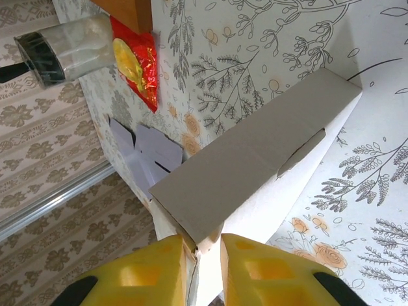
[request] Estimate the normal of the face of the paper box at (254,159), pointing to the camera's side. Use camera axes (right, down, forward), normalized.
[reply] x=0.03, y=-0.61, z=-0.79
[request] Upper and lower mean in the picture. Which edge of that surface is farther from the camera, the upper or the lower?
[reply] Upper.
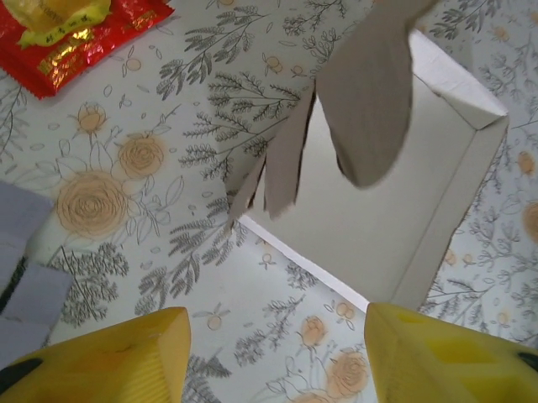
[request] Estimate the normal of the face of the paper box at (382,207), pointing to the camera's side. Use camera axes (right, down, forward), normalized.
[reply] x=0.25, y=-0.18, z=-0.95
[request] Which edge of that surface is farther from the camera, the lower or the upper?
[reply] Upper.
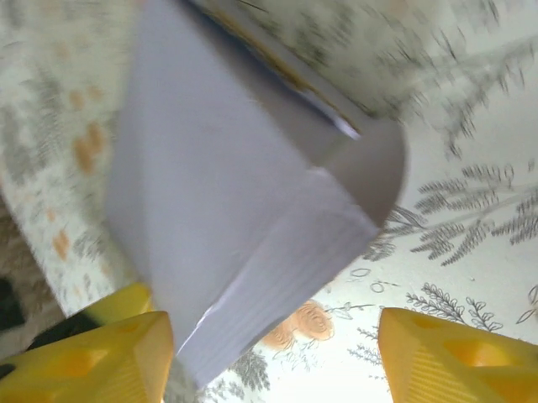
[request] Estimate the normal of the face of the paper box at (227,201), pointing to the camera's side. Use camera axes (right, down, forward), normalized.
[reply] x=-0.72, y=0.22, z=-0.66
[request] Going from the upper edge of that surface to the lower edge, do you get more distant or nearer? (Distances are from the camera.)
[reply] More distant.
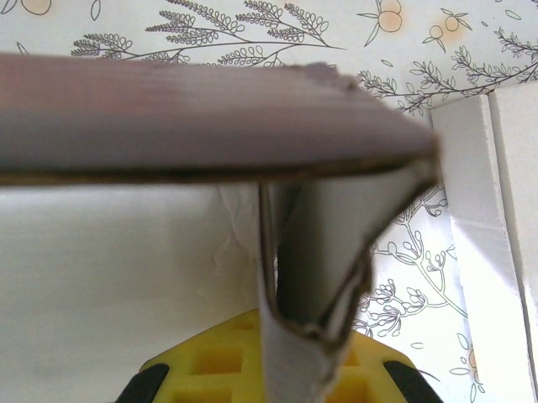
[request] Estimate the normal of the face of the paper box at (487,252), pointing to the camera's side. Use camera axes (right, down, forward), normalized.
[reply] x=-0.96, y=0.25, z=-0.14
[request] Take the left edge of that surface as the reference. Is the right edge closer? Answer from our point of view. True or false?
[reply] True.
